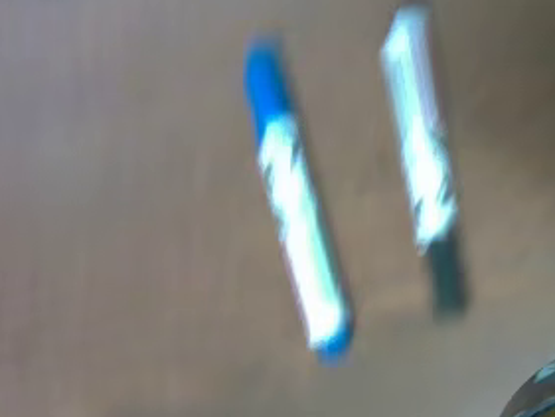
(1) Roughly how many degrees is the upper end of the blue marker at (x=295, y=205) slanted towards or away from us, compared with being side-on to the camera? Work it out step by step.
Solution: Ends: upper (x=252, y=41); lower (x=335, y=357)
Axis, lower to upper (right, down, forward): x=-0.20, y=-0.92, z=0.34
Result: away by 21°
